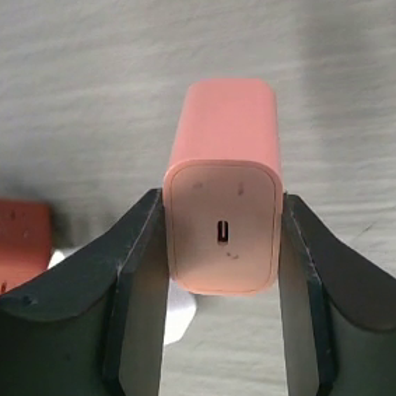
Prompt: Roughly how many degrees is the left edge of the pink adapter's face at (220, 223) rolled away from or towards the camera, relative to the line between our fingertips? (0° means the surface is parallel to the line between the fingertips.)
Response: 4° away from the camera

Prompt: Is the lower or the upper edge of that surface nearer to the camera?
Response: The upper edge

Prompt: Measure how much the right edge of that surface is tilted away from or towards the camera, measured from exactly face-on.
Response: 6° towards the camera

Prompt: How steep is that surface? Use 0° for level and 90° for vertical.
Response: 22°

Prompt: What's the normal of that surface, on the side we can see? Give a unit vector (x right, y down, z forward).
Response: [-0.13, 0.53, -0.84]

